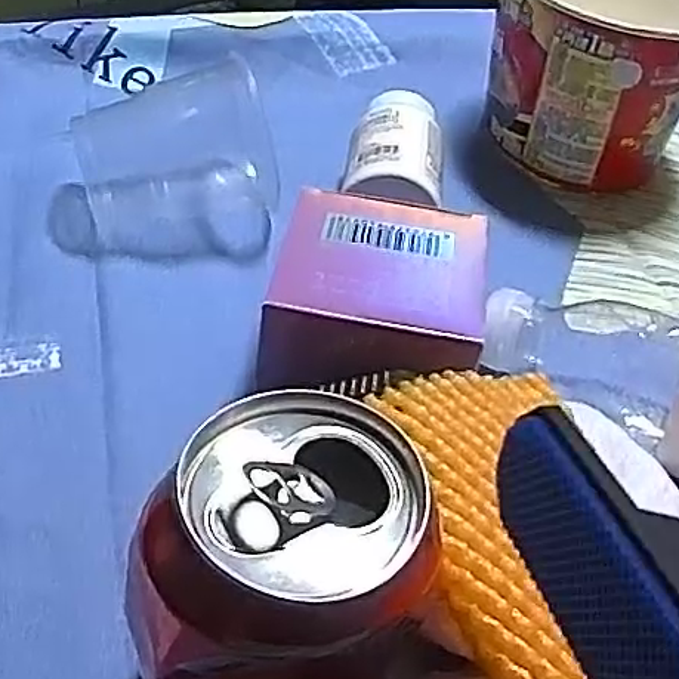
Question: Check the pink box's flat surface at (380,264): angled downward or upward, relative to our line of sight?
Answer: Up

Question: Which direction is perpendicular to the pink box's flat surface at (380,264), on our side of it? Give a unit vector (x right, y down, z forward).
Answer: (0.12, -0.71, -0.69)

